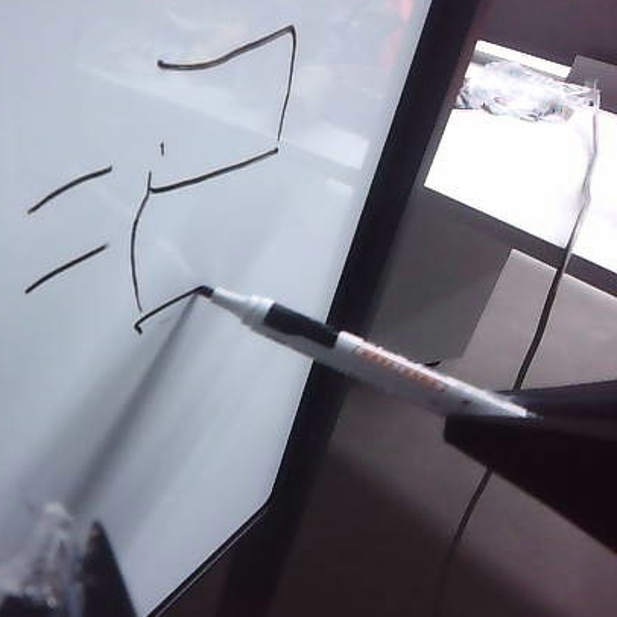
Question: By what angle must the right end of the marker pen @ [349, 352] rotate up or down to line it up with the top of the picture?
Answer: Turn it up by 24°

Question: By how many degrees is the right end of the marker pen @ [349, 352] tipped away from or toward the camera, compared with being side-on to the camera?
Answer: Toward the camera by 5°

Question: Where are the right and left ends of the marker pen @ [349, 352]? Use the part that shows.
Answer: [524, 430] and [199, 286]

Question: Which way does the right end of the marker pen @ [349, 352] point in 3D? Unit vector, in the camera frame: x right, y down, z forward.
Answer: x=0.91, y=0.39, z=-0.15

